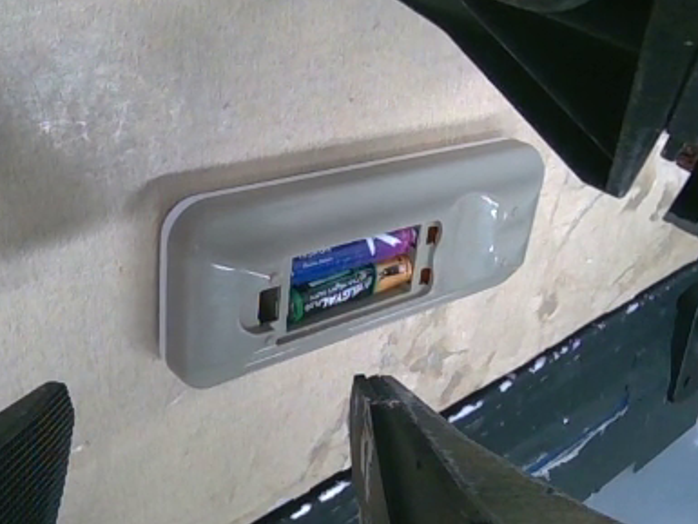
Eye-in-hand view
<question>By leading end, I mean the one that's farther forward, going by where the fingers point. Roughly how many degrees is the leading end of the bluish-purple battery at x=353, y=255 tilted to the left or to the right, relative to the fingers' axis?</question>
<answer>58 deg to the right.</answer>
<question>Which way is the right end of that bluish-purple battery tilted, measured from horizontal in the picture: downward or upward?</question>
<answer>Upward.</answer>
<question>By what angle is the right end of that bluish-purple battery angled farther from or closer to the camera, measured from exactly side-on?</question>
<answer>40 deg farther from the camera.</answer>
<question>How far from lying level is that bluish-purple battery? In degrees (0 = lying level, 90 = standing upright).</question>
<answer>1 deg.</answer>
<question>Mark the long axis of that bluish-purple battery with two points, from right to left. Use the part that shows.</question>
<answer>x=418, y=237 and x=290, y=272</answer>
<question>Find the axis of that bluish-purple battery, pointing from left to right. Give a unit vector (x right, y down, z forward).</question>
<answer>x=0.74, y=-0.21, z=0.64</answer>
